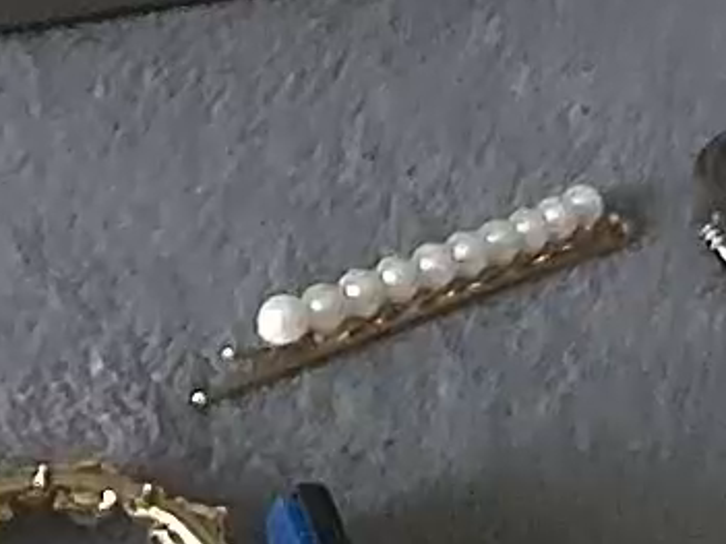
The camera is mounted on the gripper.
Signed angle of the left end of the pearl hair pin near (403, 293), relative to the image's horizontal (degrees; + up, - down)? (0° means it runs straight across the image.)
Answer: -22
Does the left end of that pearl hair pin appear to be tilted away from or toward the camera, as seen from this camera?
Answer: toward the camera
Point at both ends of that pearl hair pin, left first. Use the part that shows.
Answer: (183, 379) and (620, 204)
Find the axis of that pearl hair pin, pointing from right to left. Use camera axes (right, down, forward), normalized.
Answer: [-0.80, 0.30, -0.52]
